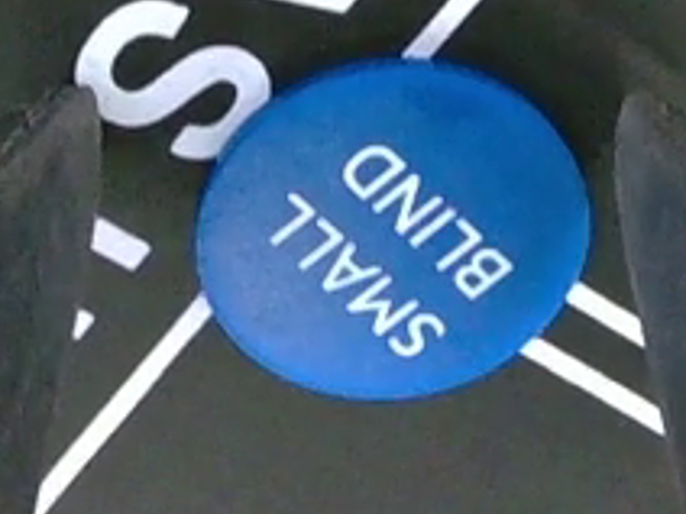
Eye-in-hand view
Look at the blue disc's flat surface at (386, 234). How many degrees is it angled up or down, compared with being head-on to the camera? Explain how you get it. Normal (right, down, forward): [0.06, 0.58, -0.81]
Result: down by 34°
